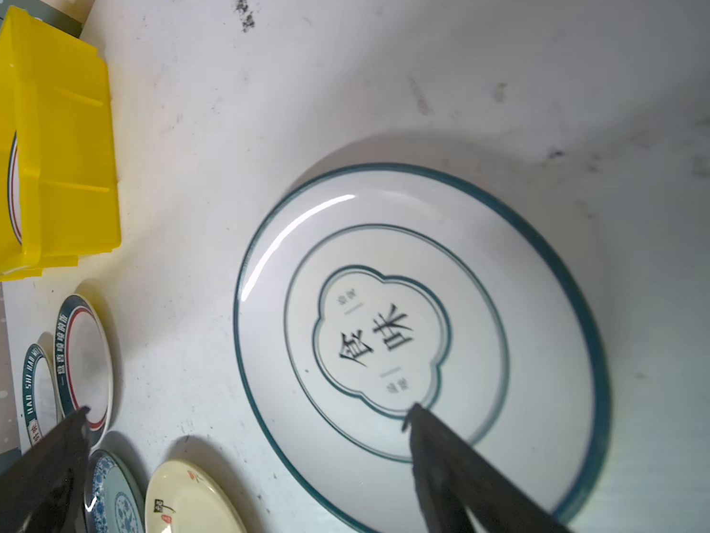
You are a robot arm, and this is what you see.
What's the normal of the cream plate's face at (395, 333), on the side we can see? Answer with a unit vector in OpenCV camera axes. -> (-0.41, 0.07, -0.91)
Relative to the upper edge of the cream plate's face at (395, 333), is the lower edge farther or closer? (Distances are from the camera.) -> farther
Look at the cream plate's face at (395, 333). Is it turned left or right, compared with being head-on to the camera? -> left
